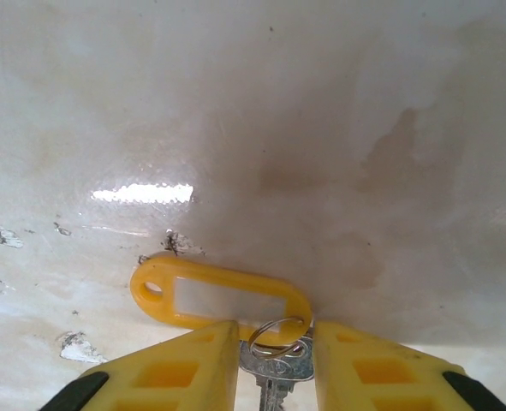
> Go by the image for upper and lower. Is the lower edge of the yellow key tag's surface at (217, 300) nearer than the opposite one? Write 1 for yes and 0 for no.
0
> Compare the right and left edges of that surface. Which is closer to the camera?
the right edge
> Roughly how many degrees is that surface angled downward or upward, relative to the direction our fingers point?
downward by 4°
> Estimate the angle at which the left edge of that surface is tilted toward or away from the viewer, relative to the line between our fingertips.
away from the viewer by 4°
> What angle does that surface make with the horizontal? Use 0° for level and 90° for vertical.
4°
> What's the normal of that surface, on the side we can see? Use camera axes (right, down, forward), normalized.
[-0.12, 0.49, -0.86]
